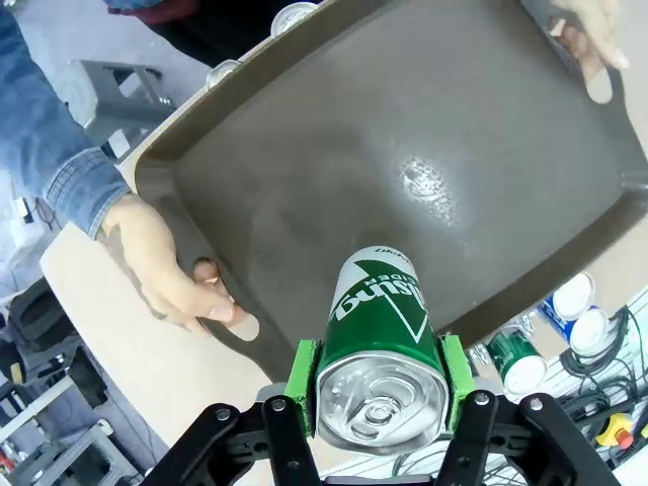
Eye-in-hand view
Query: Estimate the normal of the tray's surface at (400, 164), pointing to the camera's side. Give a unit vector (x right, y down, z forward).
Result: [-0.12, 0.21, -0.97]
